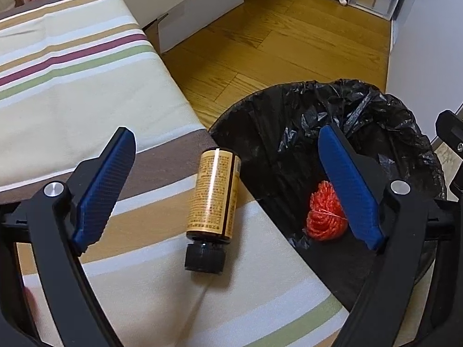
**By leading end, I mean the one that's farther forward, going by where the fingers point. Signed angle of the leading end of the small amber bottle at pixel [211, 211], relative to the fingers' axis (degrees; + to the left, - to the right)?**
-6

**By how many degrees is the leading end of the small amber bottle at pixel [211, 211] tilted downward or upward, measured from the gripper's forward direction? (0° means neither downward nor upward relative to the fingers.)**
upward by 30°

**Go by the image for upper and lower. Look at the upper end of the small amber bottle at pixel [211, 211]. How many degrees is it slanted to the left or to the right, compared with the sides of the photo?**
to the right by 7°

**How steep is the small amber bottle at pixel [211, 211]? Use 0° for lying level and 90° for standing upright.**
5°

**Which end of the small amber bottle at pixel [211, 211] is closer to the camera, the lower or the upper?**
the lower end

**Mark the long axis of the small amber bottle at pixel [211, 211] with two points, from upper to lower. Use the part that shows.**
[219, 147] and [204, 273]

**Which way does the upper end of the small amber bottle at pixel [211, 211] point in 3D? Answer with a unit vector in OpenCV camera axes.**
x=0.08, y=-0.93, z=0.36

